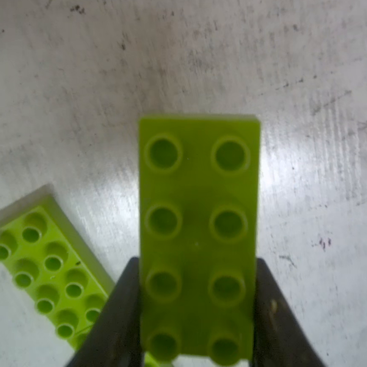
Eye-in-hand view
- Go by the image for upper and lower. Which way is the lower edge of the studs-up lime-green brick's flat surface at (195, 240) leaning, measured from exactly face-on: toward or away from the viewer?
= away from the viewer
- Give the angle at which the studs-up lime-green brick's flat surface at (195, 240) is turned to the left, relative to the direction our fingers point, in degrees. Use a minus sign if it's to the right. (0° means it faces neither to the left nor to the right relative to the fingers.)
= 1
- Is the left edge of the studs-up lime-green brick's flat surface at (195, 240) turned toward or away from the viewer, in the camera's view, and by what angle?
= away from the viewer by 2°
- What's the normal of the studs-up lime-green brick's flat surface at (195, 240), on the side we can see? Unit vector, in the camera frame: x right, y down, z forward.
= (-0.07, 0.33, -0.94)
